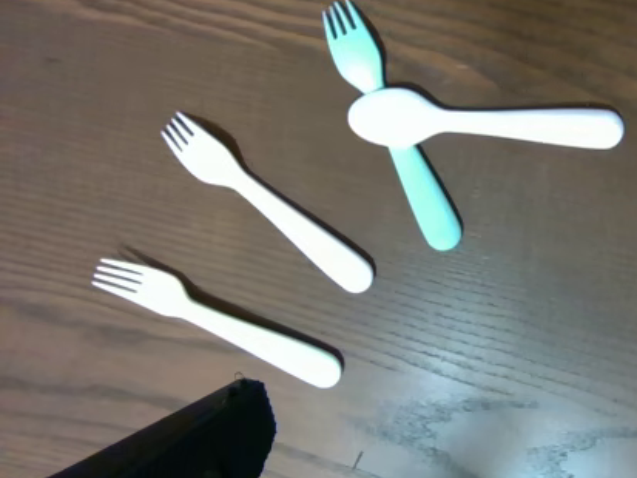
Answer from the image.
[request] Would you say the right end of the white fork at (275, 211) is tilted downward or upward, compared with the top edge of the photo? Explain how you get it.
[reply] Ends: right (370, 285); left (164, 124)
Result: downward
